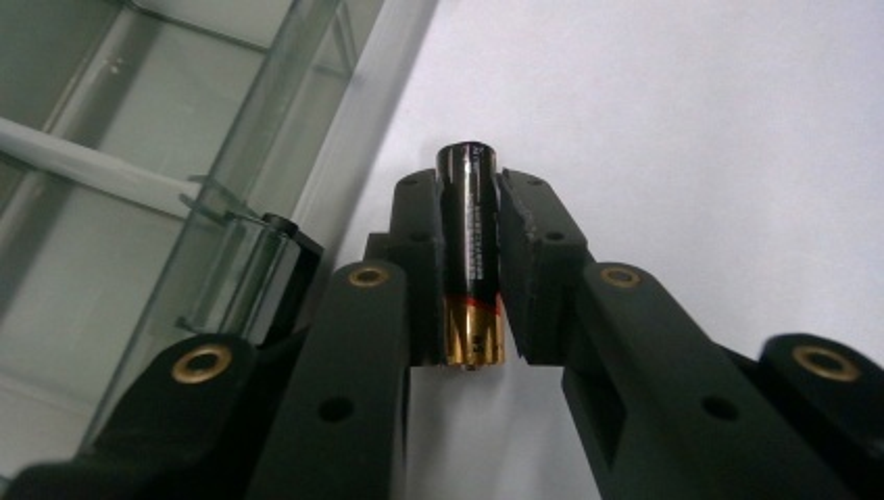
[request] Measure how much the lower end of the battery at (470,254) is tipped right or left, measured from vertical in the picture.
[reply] Right by 2°.
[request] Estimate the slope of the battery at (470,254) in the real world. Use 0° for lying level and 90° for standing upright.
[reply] 3°.
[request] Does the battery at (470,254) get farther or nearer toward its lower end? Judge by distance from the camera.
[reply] Nearer.
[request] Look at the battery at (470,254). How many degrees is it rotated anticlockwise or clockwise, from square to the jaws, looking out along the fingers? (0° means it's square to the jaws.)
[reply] Anticlockwise by 2°.
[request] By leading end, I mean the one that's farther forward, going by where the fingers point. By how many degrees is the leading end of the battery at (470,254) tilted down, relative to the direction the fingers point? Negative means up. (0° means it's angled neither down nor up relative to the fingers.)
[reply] -63
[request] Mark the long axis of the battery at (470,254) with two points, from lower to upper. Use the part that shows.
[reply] (474,367) and (465,142)
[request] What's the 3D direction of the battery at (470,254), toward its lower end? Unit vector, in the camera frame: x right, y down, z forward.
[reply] (0.03, 0.99, -0.16)
